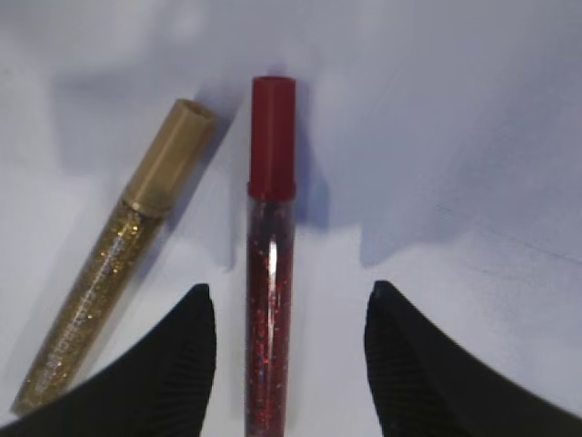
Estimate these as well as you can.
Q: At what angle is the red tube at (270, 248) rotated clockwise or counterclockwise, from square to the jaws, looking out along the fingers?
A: 2° CW.
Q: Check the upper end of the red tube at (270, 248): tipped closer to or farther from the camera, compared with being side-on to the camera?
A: Closer.
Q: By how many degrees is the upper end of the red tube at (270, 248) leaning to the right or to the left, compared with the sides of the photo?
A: 1° right.
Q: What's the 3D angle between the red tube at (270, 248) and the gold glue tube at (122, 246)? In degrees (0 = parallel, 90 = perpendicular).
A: 30°.
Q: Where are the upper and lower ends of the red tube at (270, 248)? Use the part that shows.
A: (274, 77) and (266, 436)
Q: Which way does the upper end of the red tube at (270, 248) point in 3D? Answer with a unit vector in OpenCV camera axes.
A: x=0.03, y=-0.93, z=-0.37
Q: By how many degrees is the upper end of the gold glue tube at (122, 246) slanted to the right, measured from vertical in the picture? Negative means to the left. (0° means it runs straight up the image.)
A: 29
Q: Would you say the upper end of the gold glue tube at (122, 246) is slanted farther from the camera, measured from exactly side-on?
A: No.
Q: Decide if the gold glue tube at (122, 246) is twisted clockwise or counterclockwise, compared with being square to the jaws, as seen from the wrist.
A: CW.
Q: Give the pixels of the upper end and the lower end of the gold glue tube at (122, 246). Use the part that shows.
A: (200, 105) and (27, 418)
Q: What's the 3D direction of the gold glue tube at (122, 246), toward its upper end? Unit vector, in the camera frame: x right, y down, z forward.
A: x=0.53, y=-0.77, z=-0.34
